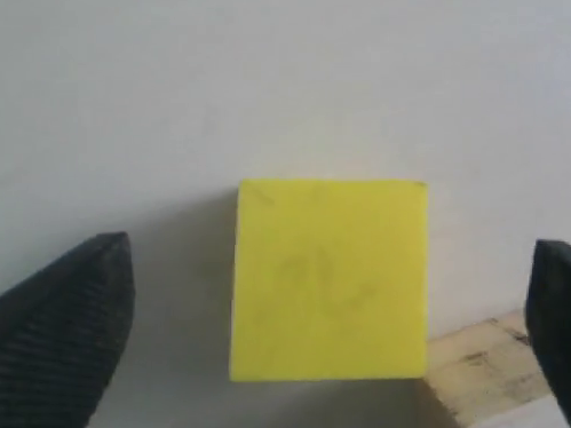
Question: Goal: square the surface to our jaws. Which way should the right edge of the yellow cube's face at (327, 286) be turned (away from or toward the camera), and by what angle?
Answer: Turn it 4° toward the camera

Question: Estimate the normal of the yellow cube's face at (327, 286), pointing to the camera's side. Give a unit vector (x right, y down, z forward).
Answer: (0.00, 0.03, -1.00)

